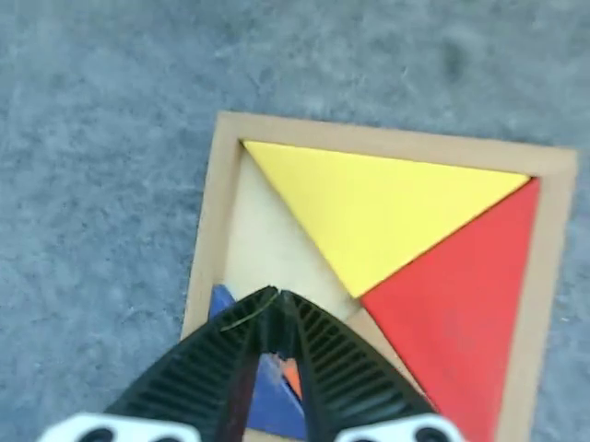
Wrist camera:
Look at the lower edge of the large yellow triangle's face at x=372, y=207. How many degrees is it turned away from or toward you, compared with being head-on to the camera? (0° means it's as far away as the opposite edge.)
5 degrees toward me
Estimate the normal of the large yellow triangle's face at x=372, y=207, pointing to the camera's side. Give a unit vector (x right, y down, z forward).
(-0.21, -0.05, -0.98)
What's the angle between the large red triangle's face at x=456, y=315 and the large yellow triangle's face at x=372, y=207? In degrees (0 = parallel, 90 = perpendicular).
2 degrees
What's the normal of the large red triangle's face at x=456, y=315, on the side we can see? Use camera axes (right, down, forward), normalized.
(-0.19, -0.02, -0.98)
